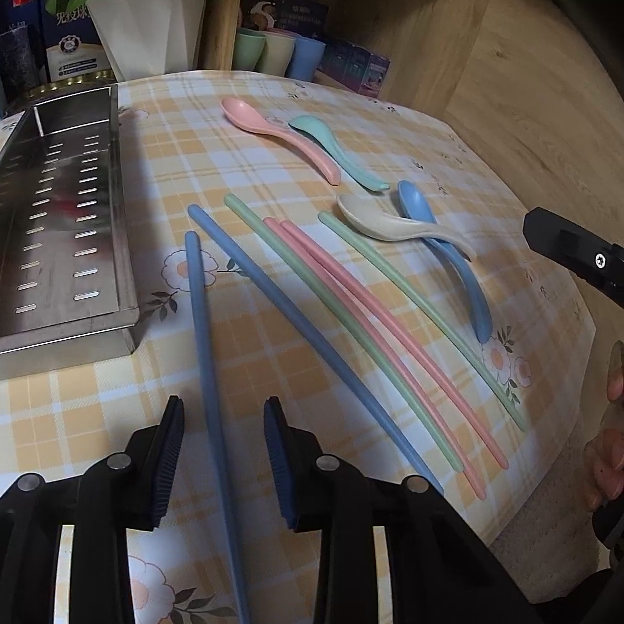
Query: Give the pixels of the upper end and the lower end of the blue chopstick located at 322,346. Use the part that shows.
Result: 189,207 and 440,495
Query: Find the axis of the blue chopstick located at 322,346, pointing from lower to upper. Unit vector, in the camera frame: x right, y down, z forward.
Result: [-0.67, -0.72, 0.17]
